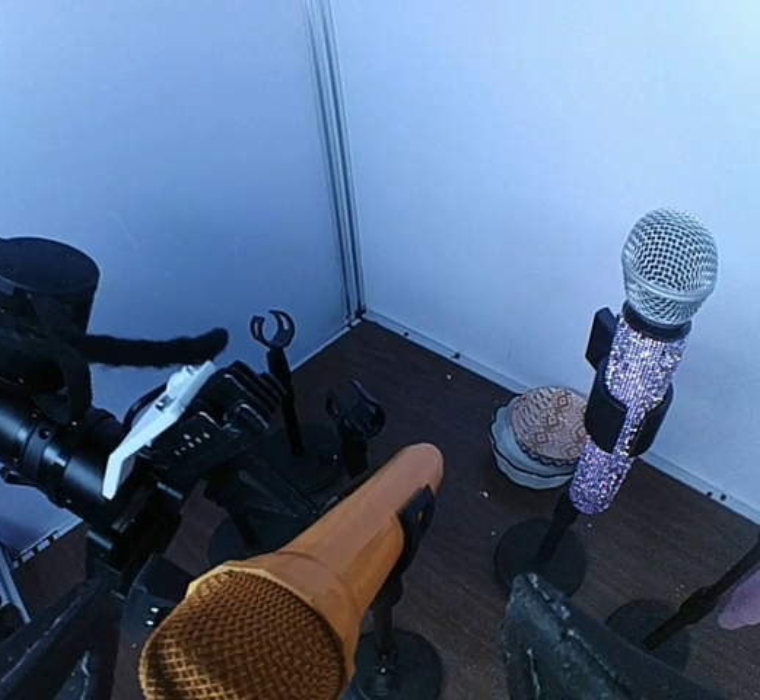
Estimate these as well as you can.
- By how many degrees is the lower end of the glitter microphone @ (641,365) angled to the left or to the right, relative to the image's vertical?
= Left by 18 deg.
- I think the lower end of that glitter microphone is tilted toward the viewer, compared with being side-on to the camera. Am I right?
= No.
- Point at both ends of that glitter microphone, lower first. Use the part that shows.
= (582,511) and (681,211)
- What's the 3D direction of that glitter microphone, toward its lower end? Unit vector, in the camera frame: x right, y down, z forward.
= [0.10, 0.74, 0.67]
